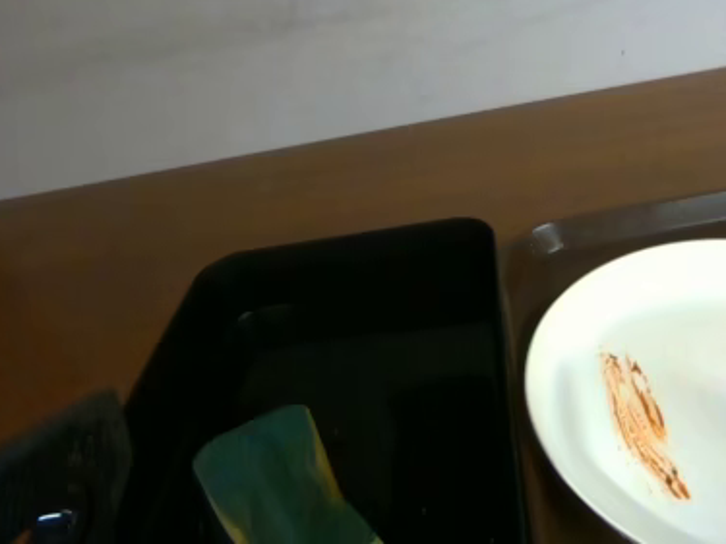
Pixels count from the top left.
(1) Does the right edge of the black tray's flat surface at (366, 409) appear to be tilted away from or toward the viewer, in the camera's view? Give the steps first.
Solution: Normal (right, down, forward): [-0.27, -0.78, -0.56]
Result: Toward the viewer.
